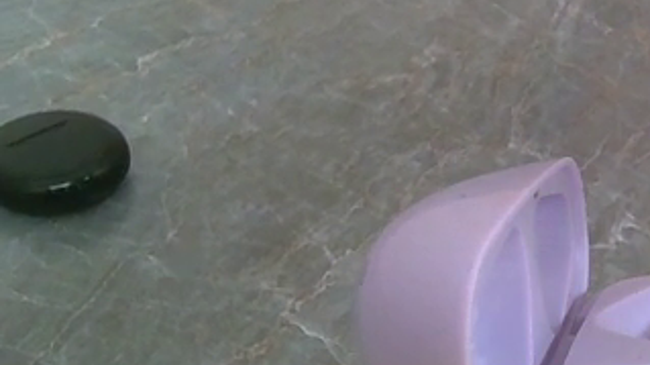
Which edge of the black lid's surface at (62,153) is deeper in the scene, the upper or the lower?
Upper.
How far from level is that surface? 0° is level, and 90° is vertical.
2°.
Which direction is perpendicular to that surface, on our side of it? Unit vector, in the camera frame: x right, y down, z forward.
x=0.07, y=-0.70, z=-0.71
